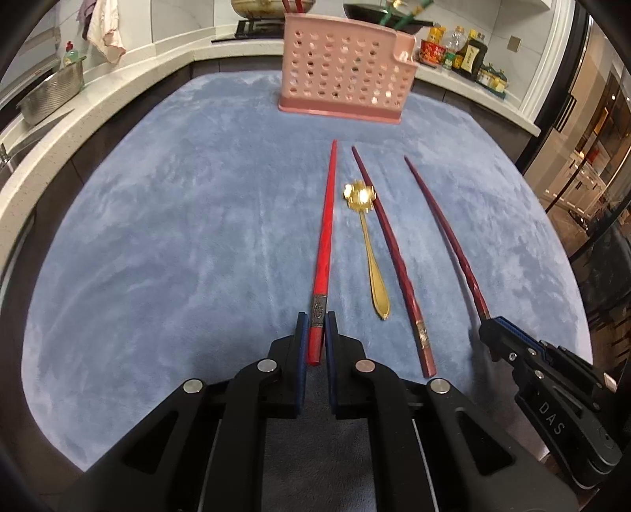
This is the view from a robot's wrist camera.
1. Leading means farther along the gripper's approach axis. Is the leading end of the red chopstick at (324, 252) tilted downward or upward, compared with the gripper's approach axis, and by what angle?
Upward by 39 degrees.
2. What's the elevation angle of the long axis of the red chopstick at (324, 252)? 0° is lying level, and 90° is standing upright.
3 degrees.
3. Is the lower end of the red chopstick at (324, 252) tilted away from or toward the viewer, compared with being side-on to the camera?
Toward the viewer.
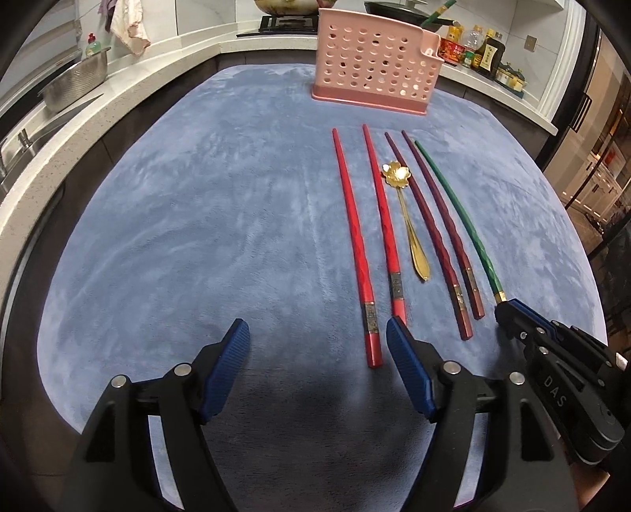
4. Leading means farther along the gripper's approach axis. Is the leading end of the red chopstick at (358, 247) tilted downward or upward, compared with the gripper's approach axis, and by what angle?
Upward by 43 degrees.
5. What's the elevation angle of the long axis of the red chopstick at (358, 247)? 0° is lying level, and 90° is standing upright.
0 degrees.
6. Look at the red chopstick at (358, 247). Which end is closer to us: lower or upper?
The lower end.
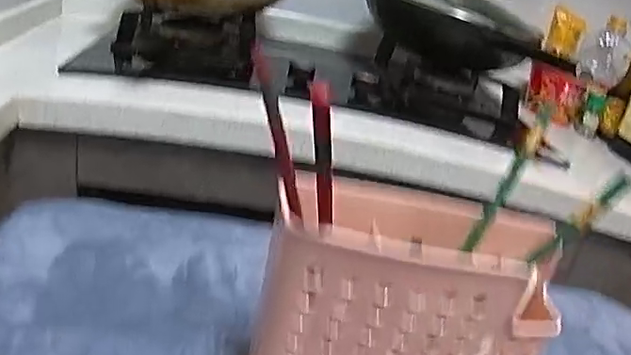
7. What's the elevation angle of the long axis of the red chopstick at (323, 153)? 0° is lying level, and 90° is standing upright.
60 degrees.
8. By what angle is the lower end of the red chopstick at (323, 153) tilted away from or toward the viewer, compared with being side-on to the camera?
Away from the viewer by 49 degrees.
